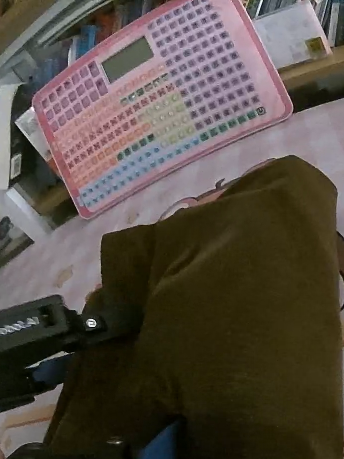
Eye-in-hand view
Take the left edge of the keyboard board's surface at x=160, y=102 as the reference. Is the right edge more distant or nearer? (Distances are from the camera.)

Nearer.

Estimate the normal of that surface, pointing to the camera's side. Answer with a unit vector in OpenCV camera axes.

(-0.34, 0.21, -0.91)

